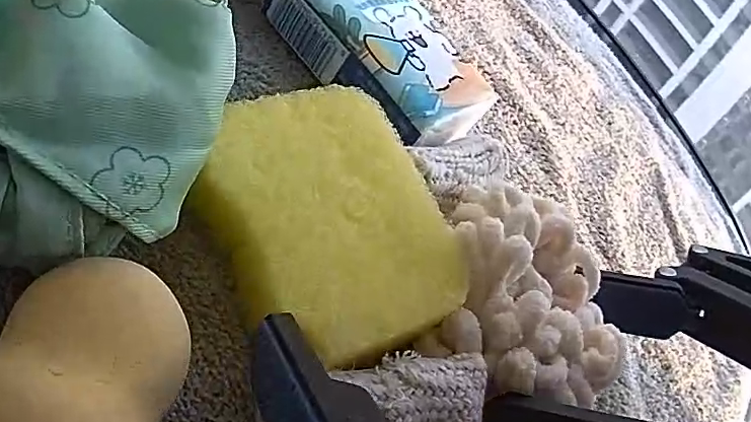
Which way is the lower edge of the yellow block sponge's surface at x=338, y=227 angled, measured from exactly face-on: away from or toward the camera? toward the camera
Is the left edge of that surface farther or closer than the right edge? closer
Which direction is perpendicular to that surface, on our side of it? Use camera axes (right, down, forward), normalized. [0.48, -0.45, -0.75]
